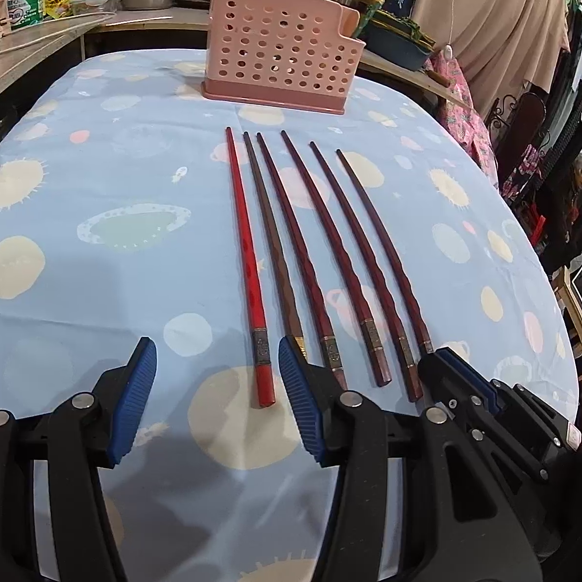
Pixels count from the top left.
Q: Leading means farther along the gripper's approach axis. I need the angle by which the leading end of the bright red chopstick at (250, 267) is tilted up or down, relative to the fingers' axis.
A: up by 40 degrees
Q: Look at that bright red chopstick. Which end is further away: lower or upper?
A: the upper end
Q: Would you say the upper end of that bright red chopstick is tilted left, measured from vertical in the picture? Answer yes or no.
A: yes
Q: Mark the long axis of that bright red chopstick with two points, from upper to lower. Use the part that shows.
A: (227, 127) and (267, 407)
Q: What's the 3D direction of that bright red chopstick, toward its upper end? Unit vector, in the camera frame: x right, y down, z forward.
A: x=-0.18, y=-0.87, z=0.46
